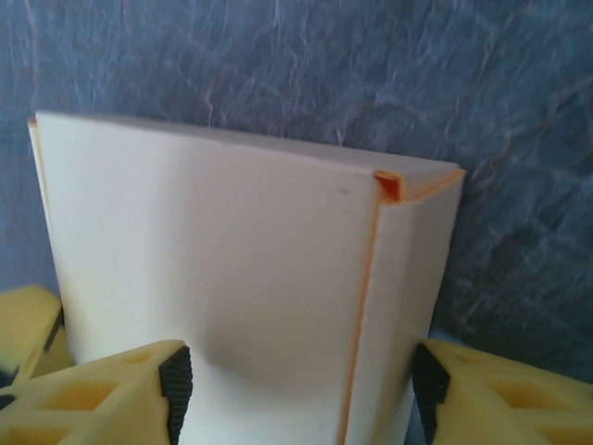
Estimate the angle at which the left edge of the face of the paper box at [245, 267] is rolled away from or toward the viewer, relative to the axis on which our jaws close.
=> 33° away
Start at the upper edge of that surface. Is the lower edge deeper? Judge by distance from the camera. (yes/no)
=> yes
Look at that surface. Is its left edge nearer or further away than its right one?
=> further away
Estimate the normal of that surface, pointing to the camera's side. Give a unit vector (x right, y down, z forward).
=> [-0.56, 0.23, -0.80]
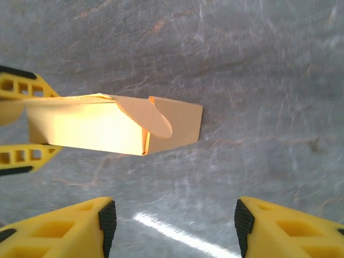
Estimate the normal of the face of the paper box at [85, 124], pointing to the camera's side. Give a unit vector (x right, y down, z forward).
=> [-0.46, 0.18, -0.87]
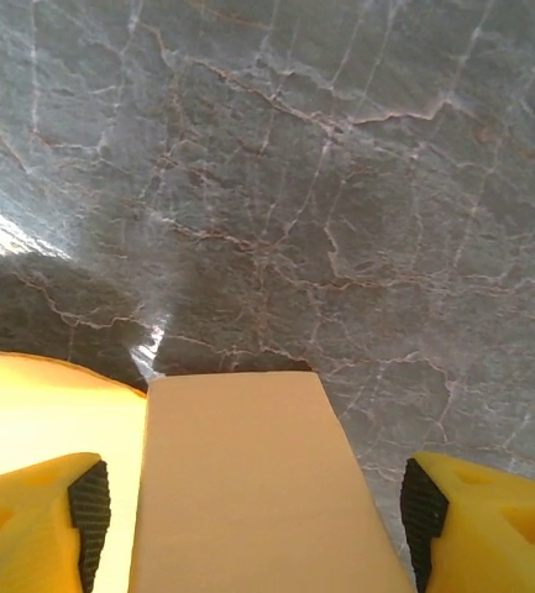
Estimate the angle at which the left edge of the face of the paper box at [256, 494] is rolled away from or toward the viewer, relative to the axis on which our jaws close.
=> 2° toward
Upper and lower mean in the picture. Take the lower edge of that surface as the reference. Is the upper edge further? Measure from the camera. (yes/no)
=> yes
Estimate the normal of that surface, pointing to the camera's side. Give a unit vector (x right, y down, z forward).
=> [0.04, -0.90, -0.43]
